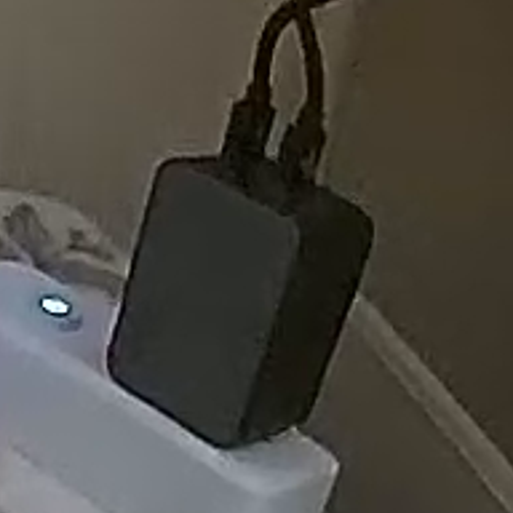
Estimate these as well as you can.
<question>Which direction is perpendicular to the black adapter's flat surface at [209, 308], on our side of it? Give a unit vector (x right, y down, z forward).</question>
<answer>(-0.48, 0.13, -0.87)</answer>
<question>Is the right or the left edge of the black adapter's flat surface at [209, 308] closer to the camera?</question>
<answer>right</answer>
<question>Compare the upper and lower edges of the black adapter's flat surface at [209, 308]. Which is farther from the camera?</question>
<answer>lower</answer>
